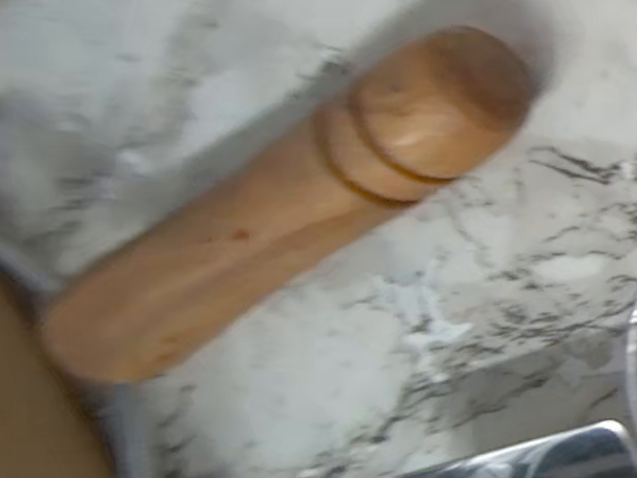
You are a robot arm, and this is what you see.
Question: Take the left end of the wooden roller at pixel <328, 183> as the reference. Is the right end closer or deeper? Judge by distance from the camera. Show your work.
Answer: Ends: right <513, 52>; left <65, 369>
Axis, left to right (right, down, forward): x=0.53, y=-0.42, z=-0.73
Result: Closer

